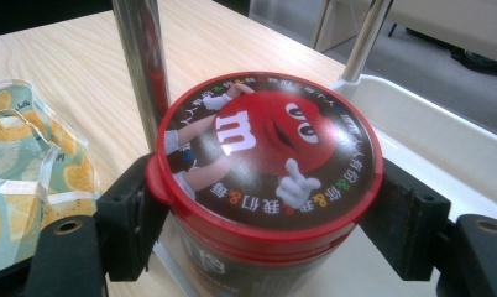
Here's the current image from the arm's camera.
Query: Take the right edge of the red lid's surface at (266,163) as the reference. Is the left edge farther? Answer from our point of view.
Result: No
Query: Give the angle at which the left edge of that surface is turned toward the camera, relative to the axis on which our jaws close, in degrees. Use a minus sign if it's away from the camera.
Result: 2
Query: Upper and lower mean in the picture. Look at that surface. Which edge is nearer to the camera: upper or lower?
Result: Lower
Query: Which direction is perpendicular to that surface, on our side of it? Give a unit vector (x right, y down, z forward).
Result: (0.09, -0.61, -0.79)
